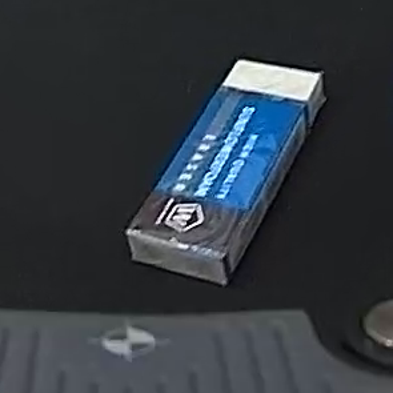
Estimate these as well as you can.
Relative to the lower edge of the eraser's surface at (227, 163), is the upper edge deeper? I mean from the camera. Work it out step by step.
Normal (right, down, forward): (-0.13, -0.64, -0.75)
Result: Yes

